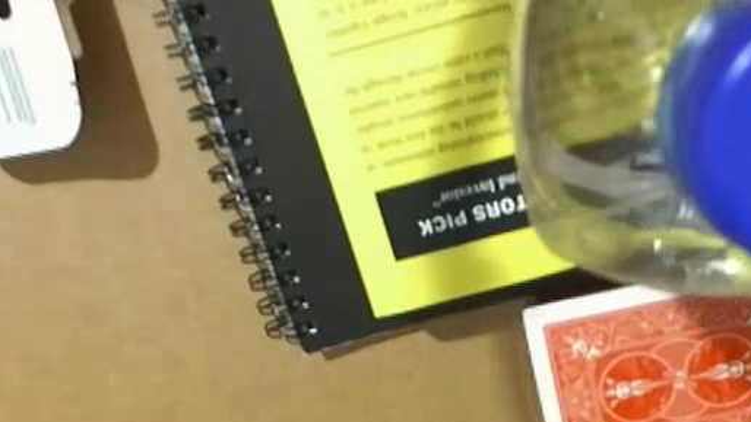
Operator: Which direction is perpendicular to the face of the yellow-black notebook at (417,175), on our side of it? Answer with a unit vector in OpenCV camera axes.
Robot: [-0.17, 0.18, -0.97]
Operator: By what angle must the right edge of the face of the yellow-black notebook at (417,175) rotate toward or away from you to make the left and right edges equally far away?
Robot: Turn it 8 deg away from me
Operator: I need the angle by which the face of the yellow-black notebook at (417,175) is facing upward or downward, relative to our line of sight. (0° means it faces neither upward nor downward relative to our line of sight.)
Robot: 9 deg downward
